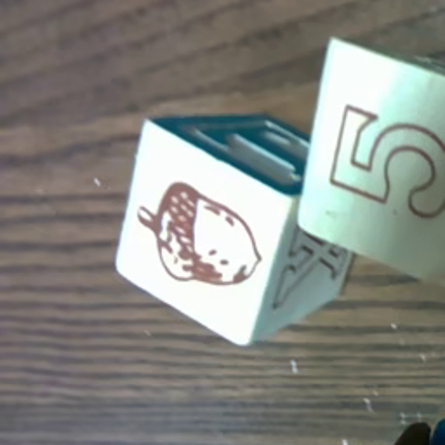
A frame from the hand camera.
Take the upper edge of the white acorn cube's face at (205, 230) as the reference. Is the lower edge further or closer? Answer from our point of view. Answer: further
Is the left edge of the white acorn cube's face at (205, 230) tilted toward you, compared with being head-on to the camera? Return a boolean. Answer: false
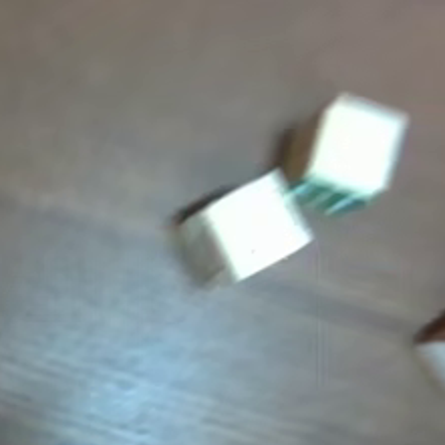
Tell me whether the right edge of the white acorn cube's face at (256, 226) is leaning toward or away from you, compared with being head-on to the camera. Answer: away from me
